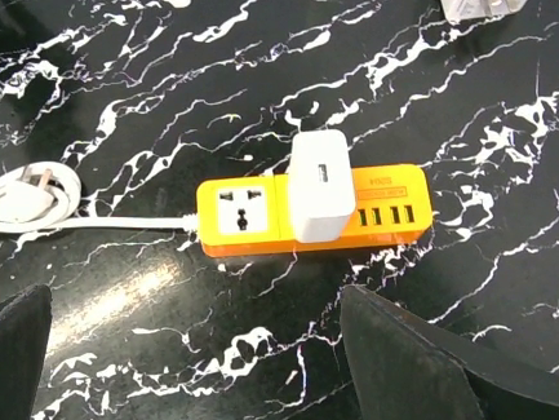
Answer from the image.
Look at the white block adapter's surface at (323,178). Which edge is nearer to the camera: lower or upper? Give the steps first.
Normal (right, down, forward): [0.01, -0.34, -0.94]
Result: the lower edge
